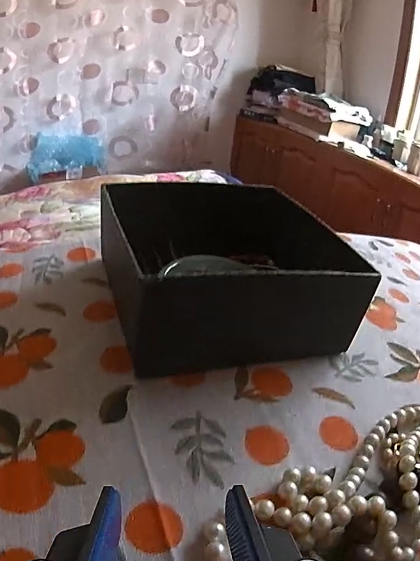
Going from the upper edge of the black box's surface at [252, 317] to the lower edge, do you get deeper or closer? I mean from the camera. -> Deeper.
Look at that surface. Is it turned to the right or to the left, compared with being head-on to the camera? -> Right.
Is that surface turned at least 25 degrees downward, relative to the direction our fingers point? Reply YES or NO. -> YES
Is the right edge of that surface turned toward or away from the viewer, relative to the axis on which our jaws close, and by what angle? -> Away by 16 degrees.
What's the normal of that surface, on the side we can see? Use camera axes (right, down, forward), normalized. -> x=0.34, y=0.53, z=-0.78
